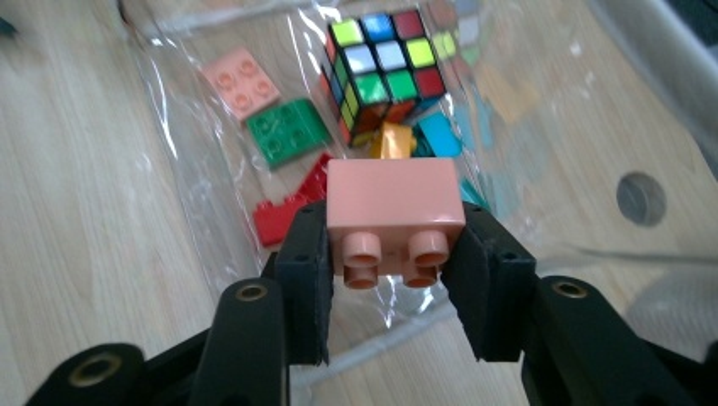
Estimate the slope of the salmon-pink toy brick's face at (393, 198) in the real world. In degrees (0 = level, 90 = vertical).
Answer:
22°
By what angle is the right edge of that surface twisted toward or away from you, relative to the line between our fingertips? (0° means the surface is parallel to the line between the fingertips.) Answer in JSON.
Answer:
{"direction": "away", "degrees": 1}
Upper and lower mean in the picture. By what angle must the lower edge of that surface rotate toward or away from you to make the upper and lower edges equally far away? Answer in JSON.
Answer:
{"turn": "away", "degrees": 31}
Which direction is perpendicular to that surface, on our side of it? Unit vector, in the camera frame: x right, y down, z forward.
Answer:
x=0.02, y=-0.51, z=-0.86
